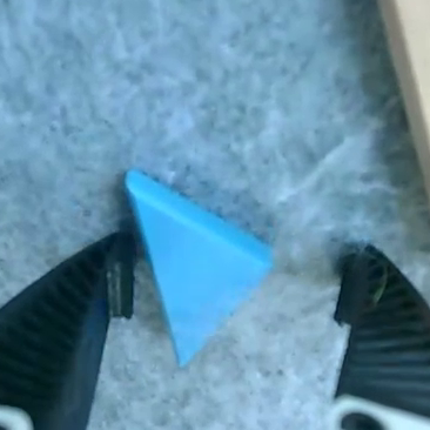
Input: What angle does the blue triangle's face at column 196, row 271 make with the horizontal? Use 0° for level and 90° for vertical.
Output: 3°.
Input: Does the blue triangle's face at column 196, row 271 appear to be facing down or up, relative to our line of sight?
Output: Down.
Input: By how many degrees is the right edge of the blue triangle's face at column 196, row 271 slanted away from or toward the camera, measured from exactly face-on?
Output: 2° away.
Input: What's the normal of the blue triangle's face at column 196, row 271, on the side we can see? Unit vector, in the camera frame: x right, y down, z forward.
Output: [0.06, 0.48, -0.87]
